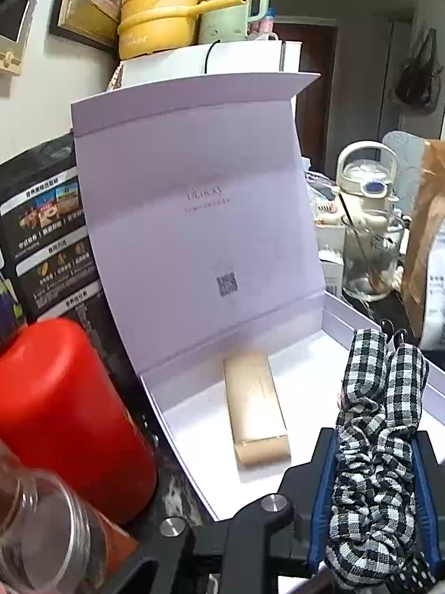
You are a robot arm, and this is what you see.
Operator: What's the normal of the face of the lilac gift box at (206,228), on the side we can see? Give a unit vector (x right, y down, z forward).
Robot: x=0.33, y=0.09, z=-0.94
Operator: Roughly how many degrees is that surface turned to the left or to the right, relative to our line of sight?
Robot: 16° to the right.
